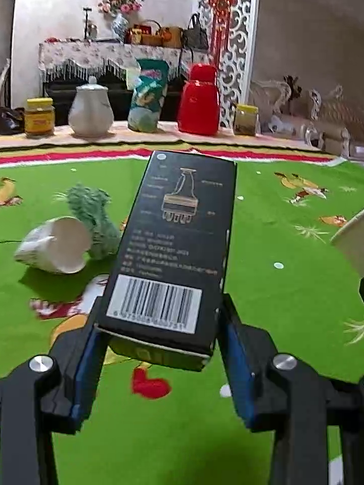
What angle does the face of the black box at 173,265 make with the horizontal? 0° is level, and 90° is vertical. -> 30°
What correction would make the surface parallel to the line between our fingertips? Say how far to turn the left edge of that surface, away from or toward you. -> Turn it 1° toward me
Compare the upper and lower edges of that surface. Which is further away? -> Upper
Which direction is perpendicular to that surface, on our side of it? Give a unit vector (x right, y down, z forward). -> (0.05, -0.50, -0.87)
